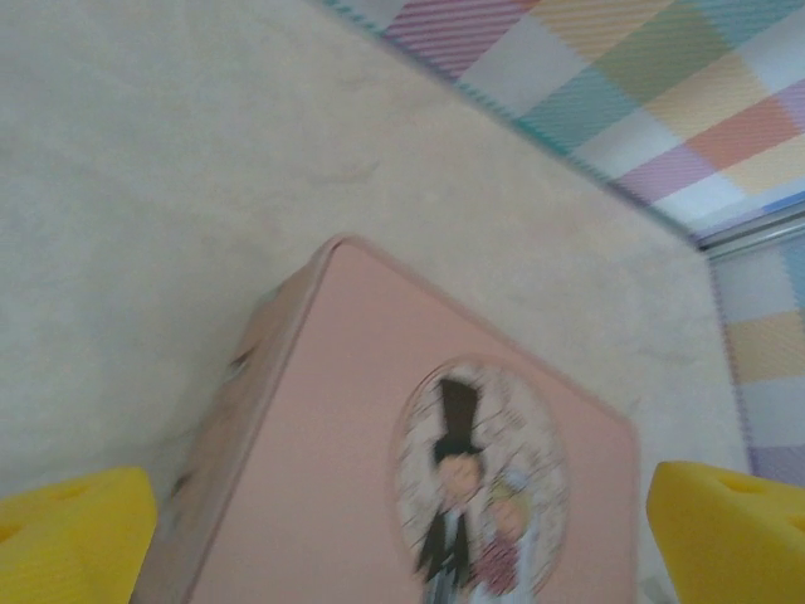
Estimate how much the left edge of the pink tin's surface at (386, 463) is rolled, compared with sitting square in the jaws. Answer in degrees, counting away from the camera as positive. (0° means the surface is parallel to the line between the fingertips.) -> -35
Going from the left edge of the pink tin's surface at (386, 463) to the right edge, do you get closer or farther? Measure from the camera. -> Farther
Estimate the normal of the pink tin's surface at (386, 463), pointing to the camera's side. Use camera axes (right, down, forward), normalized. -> x=0.59, y=-0.28, z=-0.76
